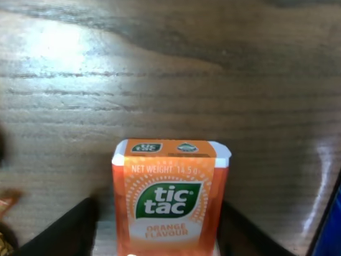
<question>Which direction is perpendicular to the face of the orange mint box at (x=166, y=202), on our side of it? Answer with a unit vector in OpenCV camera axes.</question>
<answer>[0.11, 0.30, -0.95]</answer>
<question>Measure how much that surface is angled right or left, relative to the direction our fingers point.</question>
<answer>Right by 6 deg.</answer>
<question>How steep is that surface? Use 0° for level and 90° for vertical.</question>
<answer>1 deg.</answer>
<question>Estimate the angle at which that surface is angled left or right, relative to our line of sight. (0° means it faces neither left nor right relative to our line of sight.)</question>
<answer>Right by 6 deg.</answer>
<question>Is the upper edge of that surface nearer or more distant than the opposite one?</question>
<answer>Nearer.</answer>
